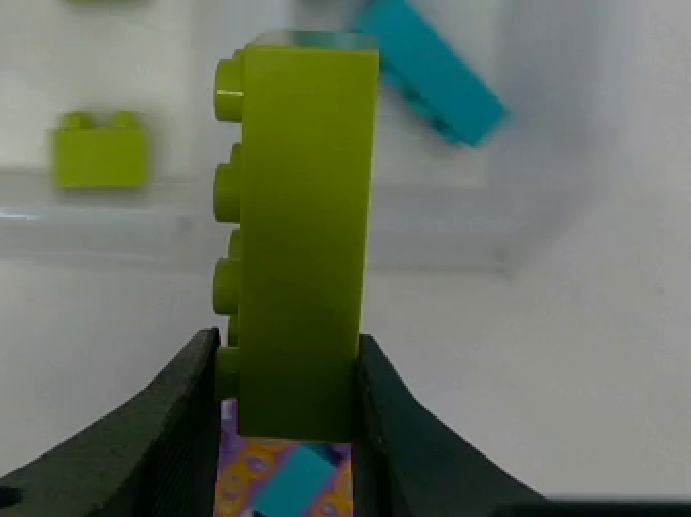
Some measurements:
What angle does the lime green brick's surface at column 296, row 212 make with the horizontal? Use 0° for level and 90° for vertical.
14 deg
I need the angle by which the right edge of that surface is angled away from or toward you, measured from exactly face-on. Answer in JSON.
{"direction": "toward", "degrees": 4}
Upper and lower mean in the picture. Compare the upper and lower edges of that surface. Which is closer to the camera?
upper
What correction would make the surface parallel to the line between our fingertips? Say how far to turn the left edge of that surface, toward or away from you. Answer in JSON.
{"turn": "toward", "degrees": 1}
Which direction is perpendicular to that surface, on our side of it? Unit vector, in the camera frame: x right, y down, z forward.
[-0.01, 0.32, -0.95]
